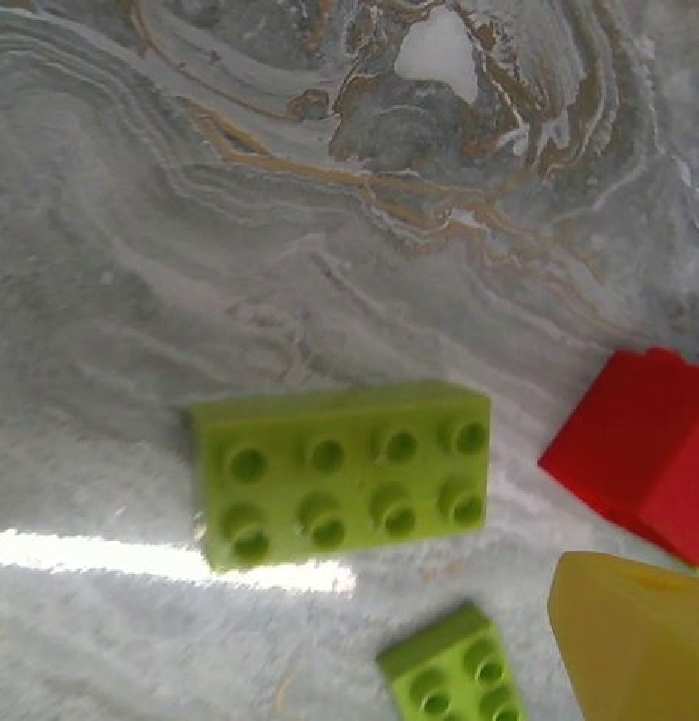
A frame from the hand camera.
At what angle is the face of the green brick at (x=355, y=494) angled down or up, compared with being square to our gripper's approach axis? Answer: 15 degrees up
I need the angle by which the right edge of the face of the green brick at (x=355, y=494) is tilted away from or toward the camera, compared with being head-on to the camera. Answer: 26 degrees away
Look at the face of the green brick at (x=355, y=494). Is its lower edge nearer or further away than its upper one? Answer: further away
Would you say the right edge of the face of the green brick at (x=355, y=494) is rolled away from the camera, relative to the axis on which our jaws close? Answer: yes
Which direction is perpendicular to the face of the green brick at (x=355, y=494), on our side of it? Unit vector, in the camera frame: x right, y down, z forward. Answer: (0.40, 0.18, -0.90)
